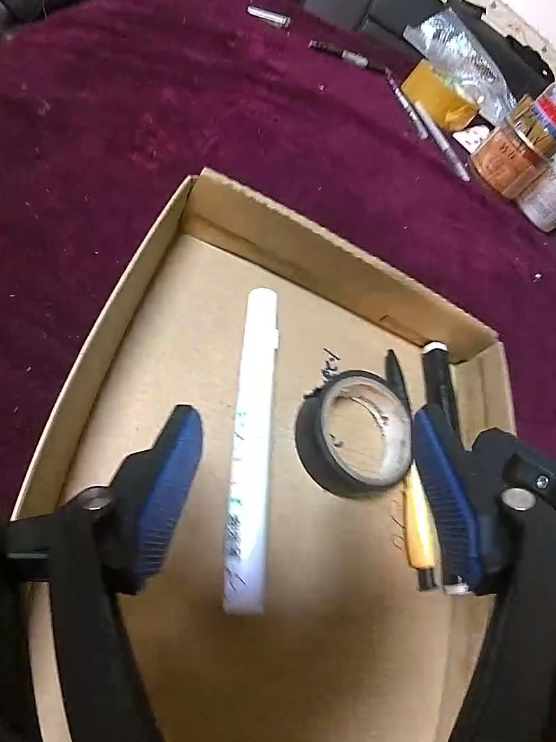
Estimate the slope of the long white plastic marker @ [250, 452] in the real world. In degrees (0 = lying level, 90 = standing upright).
2 deg
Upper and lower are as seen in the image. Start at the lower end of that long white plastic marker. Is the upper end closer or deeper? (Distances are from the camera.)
deeper
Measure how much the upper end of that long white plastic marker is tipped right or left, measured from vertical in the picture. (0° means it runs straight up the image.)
4 deg right
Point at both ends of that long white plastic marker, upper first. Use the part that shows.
[264, 287] and [242, 615]
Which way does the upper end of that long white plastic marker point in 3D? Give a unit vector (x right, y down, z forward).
x=0.05, y=-0.88, z=0.48
